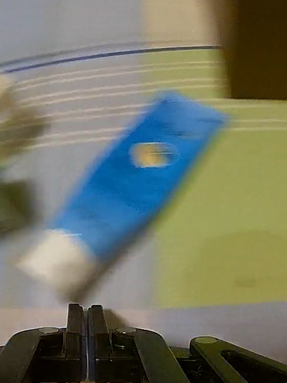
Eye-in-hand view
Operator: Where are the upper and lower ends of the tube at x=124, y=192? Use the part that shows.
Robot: x=202, y=94 and x=45, y=290
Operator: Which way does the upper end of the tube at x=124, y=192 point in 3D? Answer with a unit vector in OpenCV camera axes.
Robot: (0.53, -0.69, 0.49)
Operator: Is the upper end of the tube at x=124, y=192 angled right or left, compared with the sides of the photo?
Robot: Right
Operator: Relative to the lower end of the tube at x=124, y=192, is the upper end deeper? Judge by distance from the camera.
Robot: Yes
